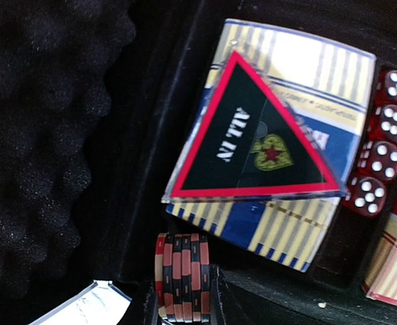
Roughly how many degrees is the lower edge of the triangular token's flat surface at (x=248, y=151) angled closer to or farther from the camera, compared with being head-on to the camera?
3° closer

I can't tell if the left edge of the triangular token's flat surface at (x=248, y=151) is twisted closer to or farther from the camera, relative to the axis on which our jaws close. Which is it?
farther

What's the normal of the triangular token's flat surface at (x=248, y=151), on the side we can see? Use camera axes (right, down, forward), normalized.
[-0.32, 0.00, -0.95]

